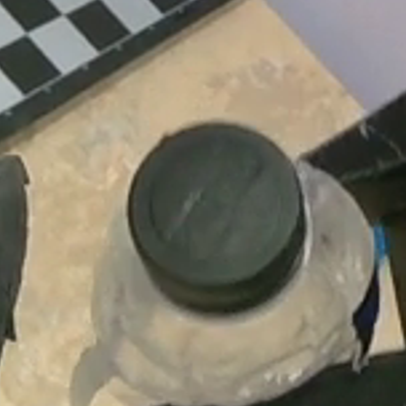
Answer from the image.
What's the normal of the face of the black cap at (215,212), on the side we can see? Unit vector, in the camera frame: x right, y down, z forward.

(0.05, -0.17, -0.98)

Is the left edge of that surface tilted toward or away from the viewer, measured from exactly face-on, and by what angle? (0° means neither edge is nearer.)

Toward the viewer by 3°

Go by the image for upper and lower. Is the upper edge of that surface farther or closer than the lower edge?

Farther

